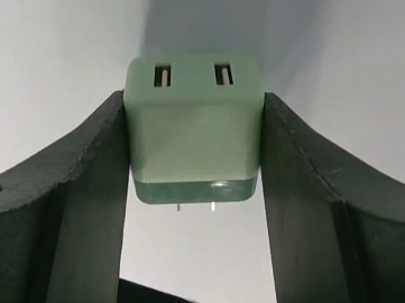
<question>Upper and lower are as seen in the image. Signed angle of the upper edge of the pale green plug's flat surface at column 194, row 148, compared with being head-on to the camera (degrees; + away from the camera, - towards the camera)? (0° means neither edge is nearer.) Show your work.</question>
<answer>Normal (right, down, forward): x=0.01, y=0.58, z=-0.82
Result: -35</answer>
